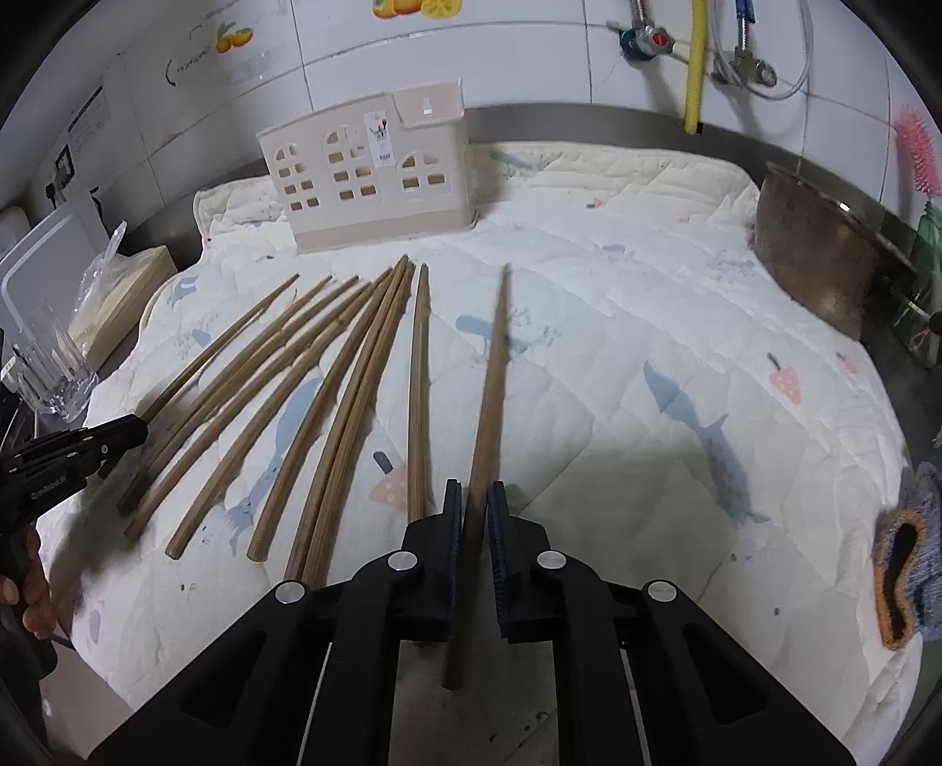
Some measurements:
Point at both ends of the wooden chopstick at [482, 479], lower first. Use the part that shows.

[451, 689] and [507, 265]

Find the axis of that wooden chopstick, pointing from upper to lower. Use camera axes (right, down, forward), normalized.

(-0.13, 0.72, -0.68)

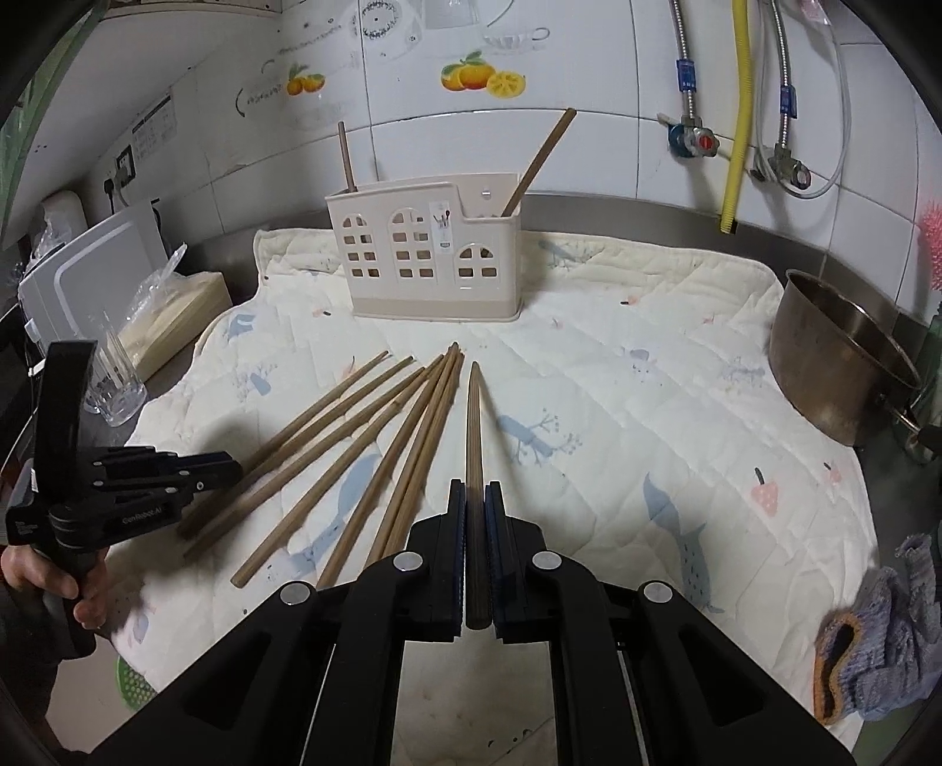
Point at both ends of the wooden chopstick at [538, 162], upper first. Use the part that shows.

[573, 108] and [503, 217]

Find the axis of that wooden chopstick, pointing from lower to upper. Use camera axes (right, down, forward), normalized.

(0.35, -0.39, -0.85)

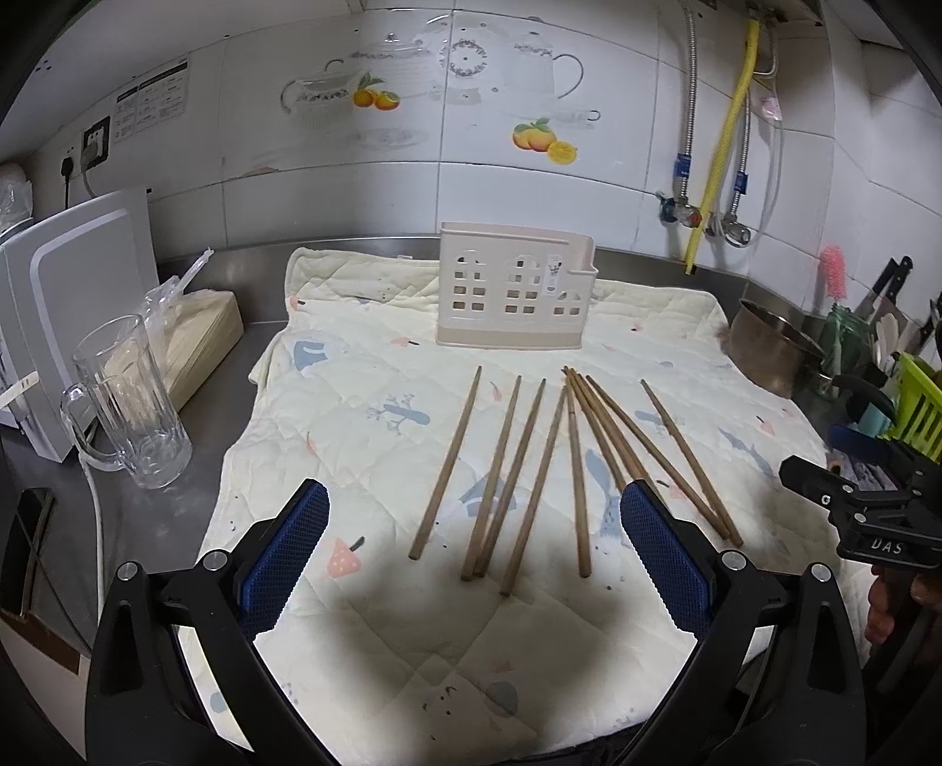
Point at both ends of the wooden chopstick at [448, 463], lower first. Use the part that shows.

[414, 559] and [482, 367]

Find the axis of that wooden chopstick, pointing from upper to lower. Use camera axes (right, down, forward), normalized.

(-0.20, 0.54, -0.82)

